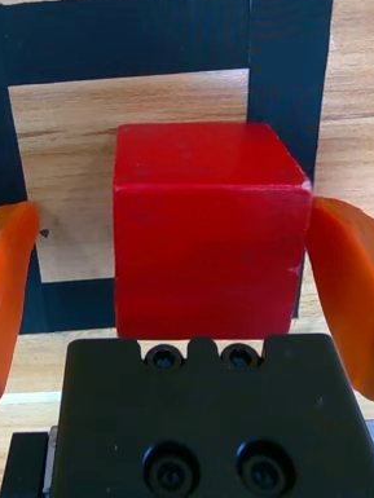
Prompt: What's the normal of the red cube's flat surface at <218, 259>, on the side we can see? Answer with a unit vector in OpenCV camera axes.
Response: (0.06, 0.56, -0.83)

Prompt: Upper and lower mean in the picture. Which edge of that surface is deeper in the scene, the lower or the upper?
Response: the lower edge

